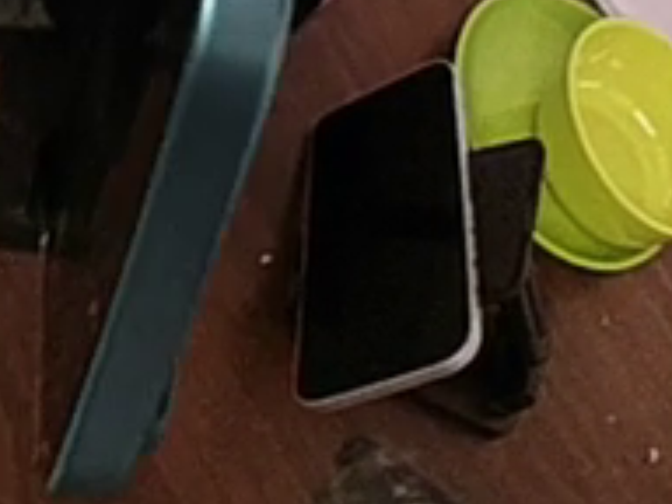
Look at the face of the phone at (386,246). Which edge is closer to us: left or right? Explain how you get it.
Normal (right, down, forward): [-0.51, -0.54, -0.67]
Result: The right edge
